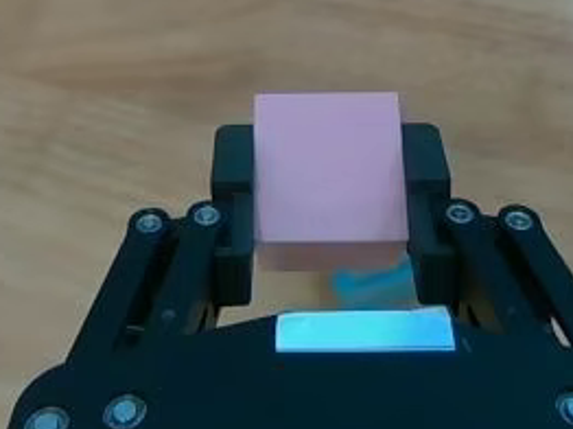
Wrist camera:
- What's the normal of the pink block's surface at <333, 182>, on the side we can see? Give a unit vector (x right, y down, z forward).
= [-0.06, -0.26, -0.96]
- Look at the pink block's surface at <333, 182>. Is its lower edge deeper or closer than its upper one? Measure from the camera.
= closer
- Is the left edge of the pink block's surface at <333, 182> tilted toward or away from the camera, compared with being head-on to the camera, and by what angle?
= 1 degree away
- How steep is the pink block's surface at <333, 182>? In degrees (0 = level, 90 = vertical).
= 5 degrees
